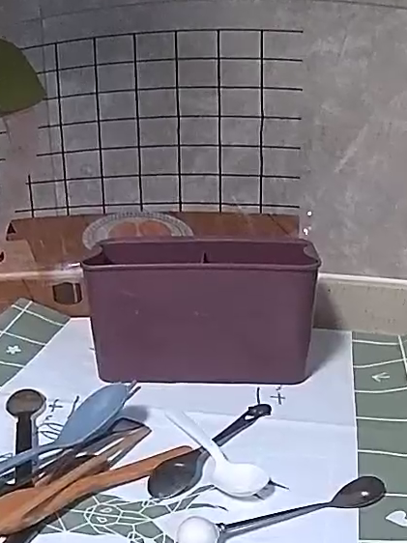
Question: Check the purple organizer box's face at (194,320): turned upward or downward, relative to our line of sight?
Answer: Down.

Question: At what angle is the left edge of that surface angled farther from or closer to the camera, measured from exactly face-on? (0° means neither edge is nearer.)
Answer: 4° farther.

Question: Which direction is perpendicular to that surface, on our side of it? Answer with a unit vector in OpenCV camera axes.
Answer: [-0.06, 0.32, -0.95]

